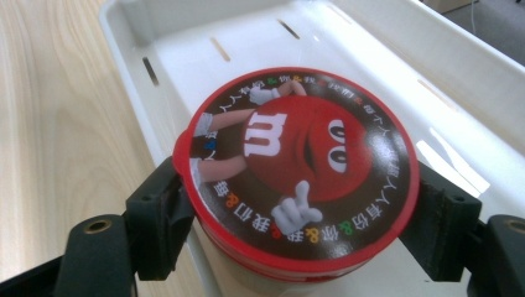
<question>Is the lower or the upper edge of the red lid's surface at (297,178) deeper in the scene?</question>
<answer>upper</answer>
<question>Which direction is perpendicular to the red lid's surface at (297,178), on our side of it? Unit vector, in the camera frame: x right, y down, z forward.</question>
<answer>[0.04, -0.51, -0.86]</answer>
